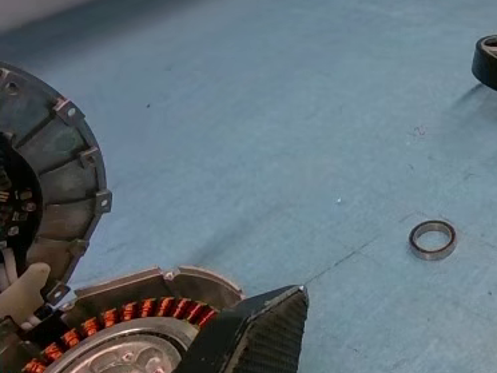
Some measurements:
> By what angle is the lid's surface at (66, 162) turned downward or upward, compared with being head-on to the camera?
down by 25°
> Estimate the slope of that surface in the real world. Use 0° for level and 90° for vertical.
88°
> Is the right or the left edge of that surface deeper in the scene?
right
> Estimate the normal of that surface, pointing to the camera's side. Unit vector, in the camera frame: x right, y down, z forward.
x=0.37, y=0.45, z=-0.81
